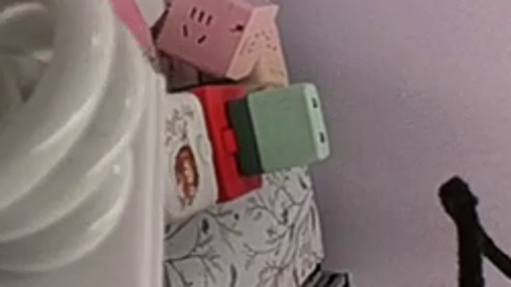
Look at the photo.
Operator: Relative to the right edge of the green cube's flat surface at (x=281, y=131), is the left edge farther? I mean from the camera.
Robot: no
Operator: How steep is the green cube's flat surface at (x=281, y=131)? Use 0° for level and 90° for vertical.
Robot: 51 deg
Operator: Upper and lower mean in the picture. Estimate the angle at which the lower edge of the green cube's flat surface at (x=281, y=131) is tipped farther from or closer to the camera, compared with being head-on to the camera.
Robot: farther from the camera by 2 deg
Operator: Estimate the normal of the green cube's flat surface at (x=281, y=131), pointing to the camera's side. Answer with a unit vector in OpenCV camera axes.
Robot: (0.33, 0.05, -0.94)
